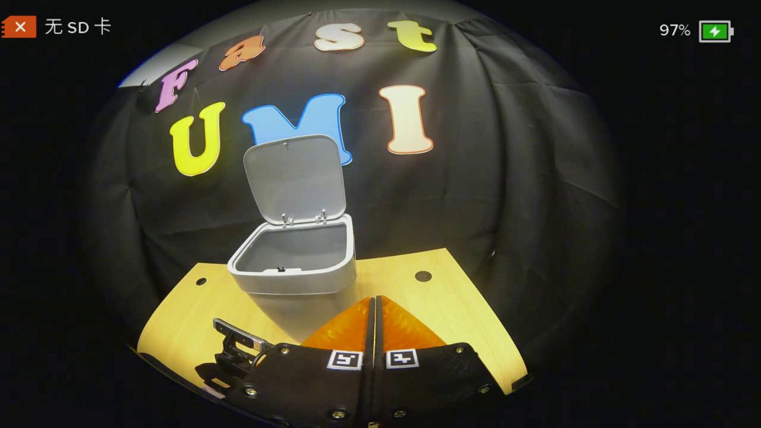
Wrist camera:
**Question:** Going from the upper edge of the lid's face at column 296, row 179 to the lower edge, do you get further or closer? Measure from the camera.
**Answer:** Further

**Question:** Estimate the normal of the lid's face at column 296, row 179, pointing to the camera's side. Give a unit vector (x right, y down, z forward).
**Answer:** x=0.21, y=0.49, z=-0.85

